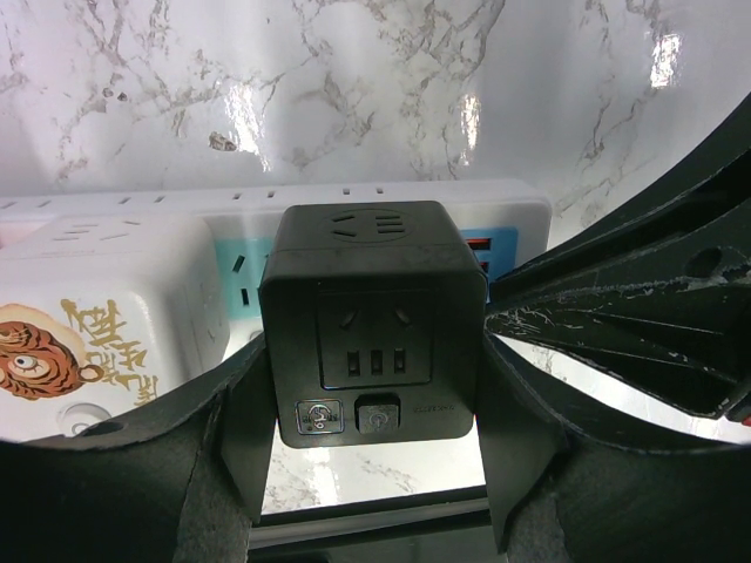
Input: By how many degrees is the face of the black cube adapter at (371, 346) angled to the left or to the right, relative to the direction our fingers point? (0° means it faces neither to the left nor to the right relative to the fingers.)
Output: right by 5 deg
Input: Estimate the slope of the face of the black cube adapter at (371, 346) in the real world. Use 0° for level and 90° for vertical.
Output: 2 deg
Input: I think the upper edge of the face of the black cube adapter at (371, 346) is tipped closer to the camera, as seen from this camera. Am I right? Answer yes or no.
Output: yes
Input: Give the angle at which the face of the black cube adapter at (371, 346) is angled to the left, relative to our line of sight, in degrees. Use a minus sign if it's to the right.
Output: -3
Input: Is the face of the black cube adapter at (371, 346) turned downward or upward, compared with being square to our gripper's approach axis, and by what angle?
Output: up by 26 deg
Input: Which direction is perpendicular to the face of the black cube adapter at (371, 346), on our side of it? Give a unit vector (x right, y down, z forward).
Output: [0.06, 0.41, -0.91]
